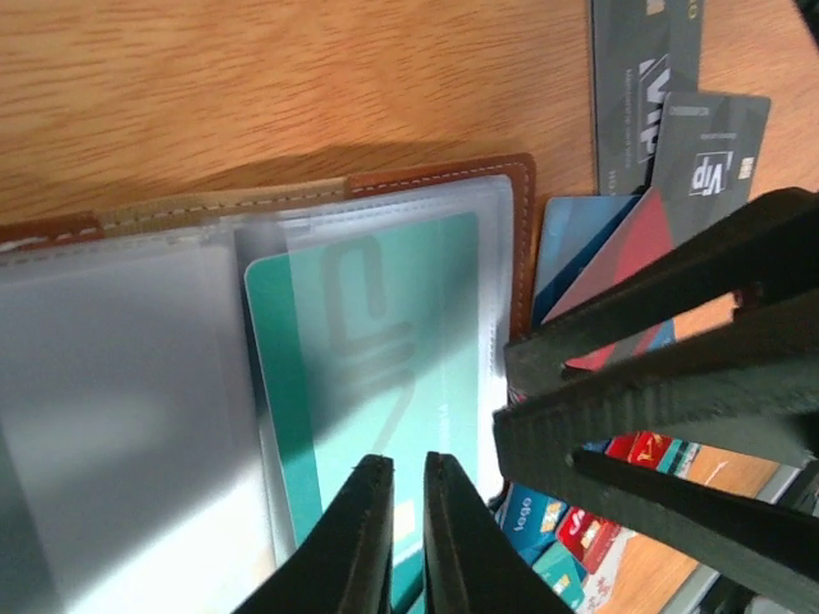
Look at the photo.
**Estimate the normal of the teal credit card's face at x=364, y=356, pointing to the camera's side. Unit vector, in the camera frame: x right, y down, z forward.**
x=0.59, y=0.26, z=-0.76

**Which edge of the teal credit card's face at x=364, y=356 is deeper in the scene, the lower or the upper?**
The lower edge

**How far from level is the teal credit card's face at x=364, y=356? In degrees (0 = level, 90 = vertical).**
2°

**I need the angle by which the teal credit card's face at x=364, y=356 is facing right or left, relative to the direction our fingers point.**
37° right

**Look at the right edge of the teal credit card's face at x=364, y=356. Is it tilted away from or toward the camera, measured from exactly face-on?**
Away from the camera

